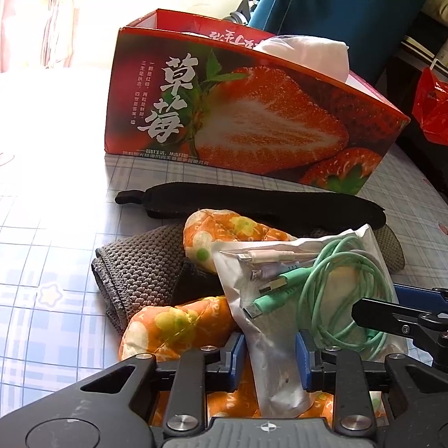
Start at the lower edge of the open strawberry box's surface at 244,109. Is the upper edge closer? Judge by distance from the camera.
yes
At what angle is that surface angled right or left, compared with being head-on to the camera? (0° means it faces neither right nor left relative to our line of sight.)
8° right
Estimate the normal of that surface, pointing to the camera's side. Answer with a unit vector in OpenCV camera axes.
x=0.09, y=0.72, z=-0.69
